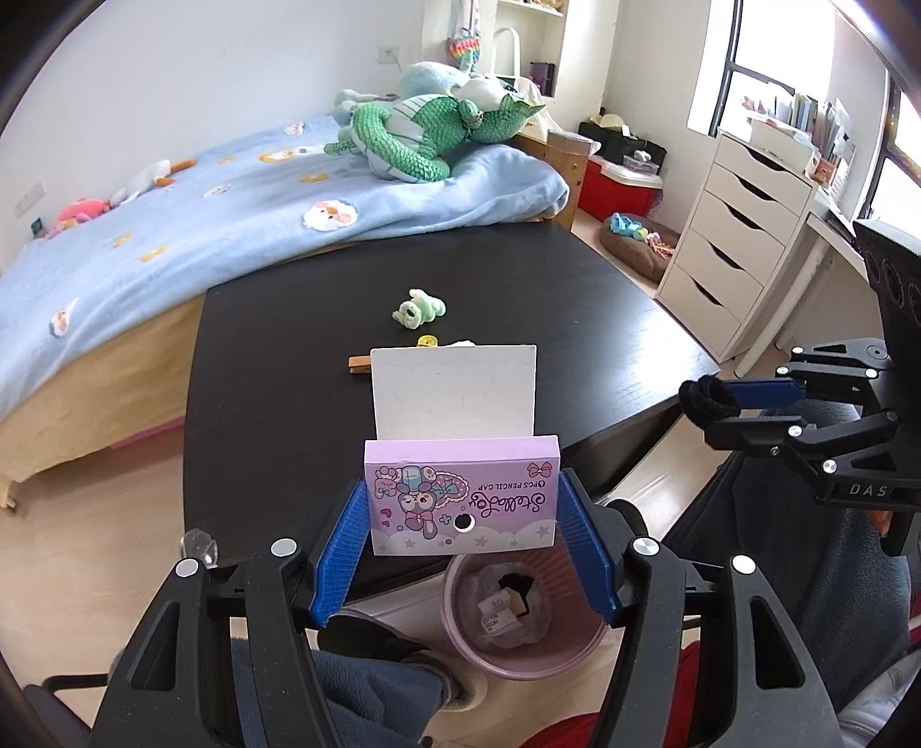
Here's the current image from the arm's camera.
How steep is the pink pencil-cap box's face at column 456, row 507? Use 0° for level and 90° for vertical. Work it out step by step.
Normal (right, down, forward): x=0.08, y=0.05, z=-1.00
Up: x=0.06, y=-0.66, z=-0.75
Result: 45°
